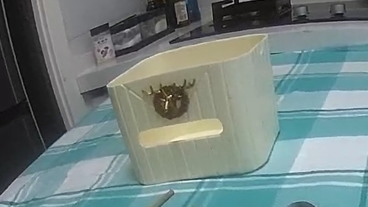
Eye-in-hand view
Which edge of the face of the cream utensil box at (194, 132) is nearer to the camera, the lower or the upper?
upper
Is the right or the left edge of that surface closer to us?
right
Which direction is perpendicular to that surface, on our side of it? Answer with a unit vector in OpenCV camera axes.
x=-0.34, y=0.37, z=-0.86
